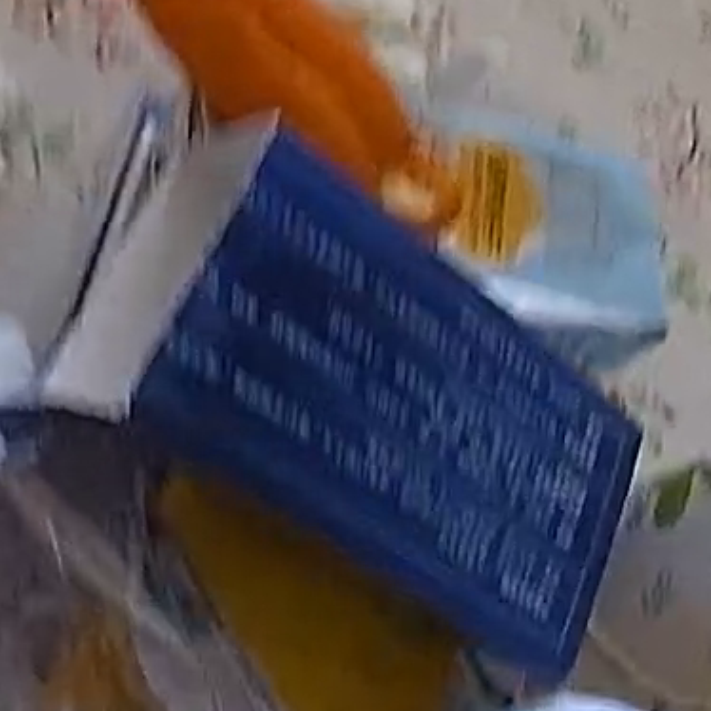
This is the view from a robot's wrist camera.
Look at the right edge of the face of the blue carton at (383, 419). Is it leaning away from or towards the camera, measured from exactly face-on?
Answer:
away from the camera
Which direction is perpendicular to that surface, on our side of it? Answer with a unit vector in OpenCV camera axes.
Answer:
[0.64, -0.09, -0.76]
